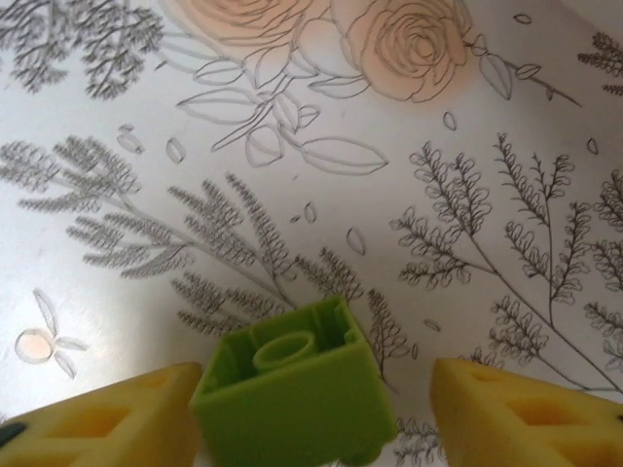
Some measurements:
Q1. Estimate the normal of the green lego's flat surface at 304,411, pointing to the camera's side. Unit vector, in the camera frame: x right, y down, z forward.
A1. x=0.05, y=0.16, z=-0.99

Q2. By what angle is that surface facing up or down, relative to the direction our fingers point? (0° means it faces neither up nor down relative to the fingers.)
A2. 16° up

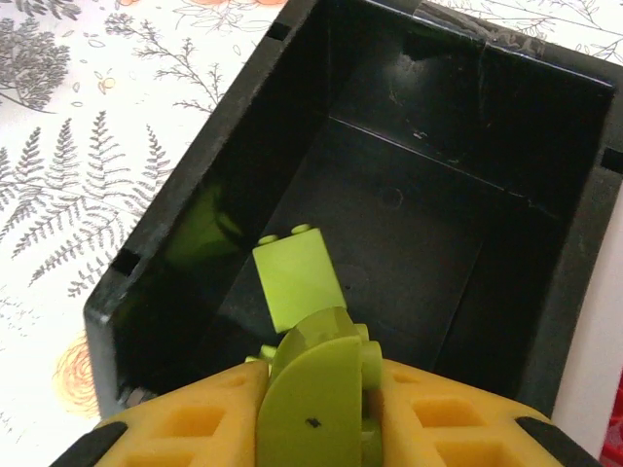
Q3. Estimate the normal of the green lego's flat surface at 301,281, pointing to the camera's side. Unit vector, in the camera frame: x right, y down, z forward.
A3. x=-0.05, y=-0.30, z=-0.95

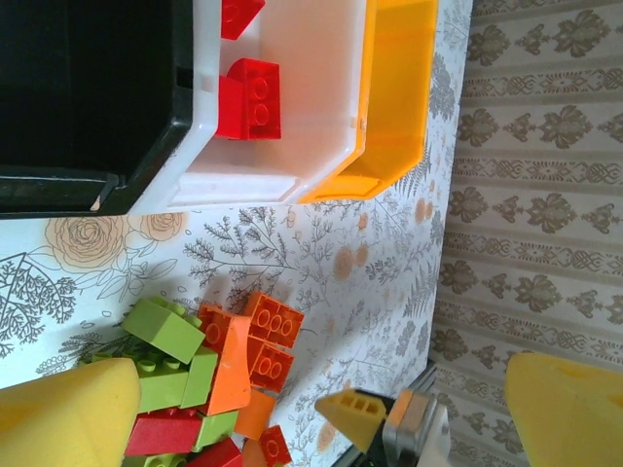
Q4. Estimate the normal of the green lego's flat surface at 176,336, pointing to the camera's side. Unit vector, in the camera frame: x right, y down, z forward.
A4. x=0.80, y=0.15, z=-0.58

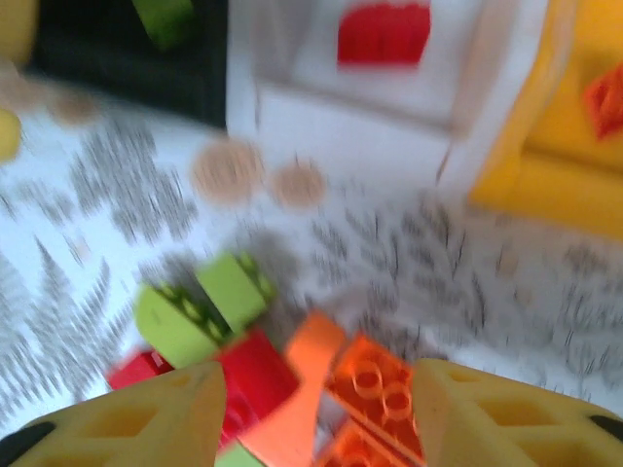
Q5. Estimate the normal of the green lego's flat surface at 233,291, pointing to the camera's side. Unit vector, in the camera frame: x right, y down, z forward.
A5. x=-0.06, y=-0.19, z=-0.98

